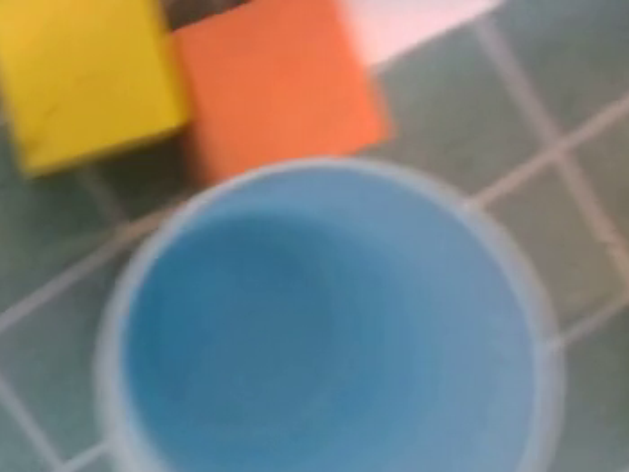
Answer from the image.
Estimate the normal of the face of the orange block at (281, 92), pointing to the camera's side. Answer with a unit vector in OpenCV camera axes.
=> x=0.24, y=0.00, z=-0.97
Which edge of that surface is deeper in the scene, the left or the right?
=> Right.
